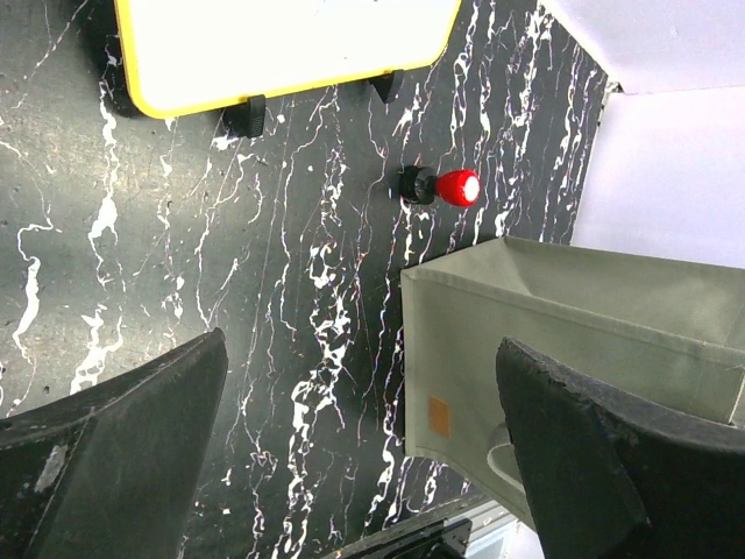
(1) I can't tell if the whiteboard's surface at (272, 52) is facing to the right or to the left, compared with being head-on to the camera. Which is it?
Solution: to the right
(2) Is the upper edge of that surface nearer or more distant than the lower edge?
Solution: nearer
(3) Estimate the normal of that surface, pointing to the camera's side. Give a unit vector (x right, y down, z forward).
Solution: (0.68, 0.63, -0.38)
